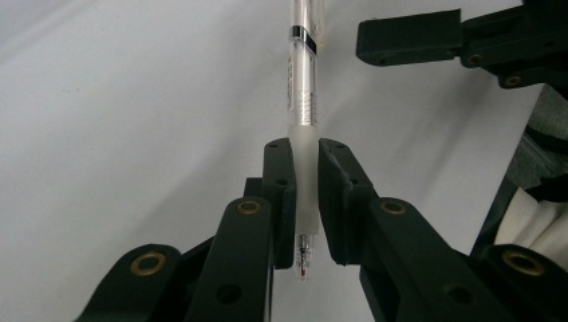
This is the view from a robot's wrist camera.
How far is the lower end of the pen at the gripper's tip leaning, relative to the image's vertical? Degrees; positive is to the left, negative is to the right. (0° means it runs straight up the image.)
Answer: -1
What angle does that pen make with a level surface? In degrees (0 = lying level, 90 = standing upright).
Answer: 14°.
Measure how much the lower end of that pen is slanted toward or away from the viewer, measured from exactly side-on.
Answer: Toward by 3°.
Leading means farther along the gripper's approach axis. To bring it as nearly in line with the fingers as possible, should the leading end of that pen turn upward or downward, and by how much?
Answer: Turn it down by 73°.
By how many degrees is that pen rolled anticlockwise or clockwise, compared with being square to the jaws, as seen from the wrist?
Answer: Anticlockwise by 1°.
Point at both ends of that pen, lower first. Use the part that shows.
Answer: 307,281 and 301,0
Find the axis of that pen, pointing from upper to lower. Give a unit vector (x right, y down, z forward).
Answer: (0.02, 1.00, 0.01)
